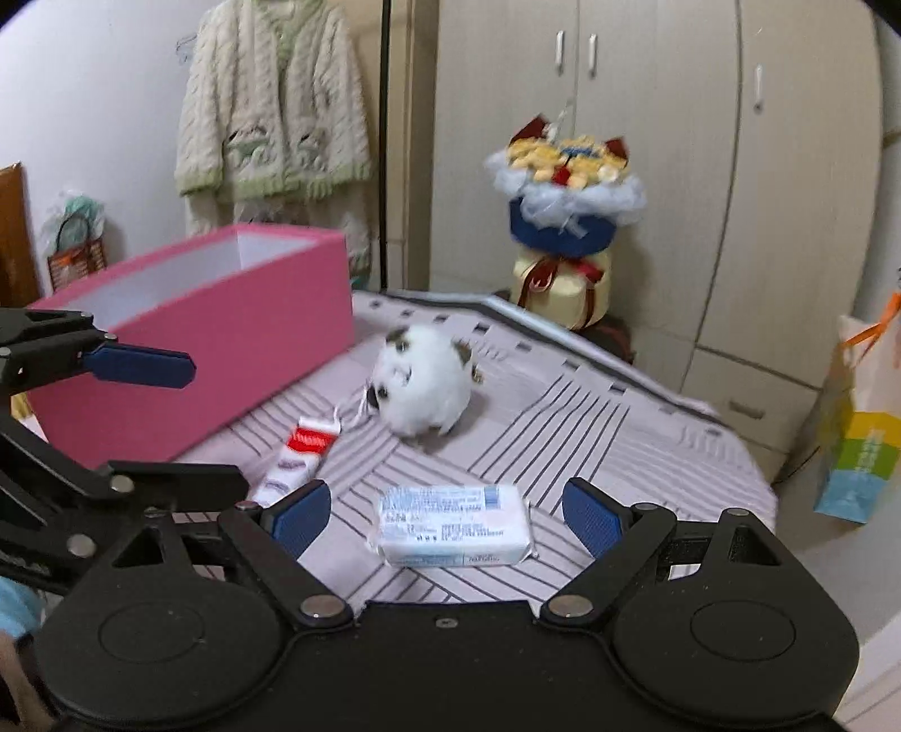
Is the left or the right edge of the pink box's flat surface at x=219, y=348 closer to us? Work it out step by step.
Normal (right, down, forward): (0.84, 0.30, -0.45)
Result: left
